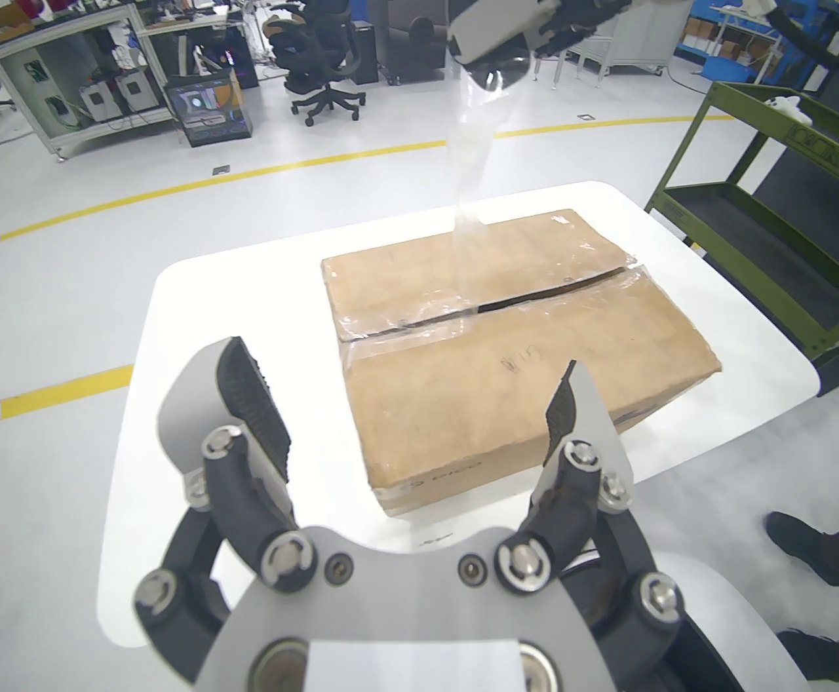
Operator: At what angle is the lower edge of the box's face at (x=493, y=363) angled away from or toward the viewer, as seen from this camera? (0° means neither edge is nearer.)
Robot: toward by 32°
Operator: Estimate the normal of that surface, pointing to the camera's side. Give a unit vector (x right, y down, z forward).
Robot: x=0.00, y=-0.56, z=-0.83
